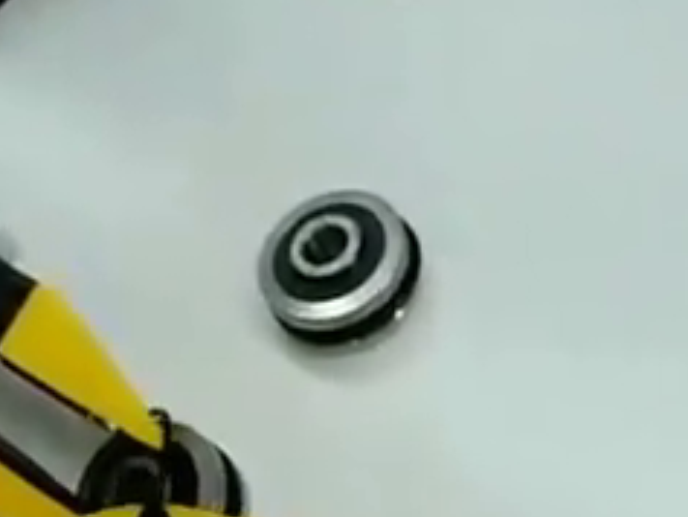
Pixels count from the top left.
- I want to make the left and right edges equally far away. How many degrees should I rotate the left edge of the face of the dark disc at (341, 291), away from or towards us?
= Turn it 20 degrees towards us.
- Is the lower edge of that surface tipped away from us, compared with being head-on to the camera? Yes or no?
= No.
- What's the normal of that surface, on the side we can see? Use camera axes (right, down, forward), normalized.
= [-0.31, -0.49, -0.81]
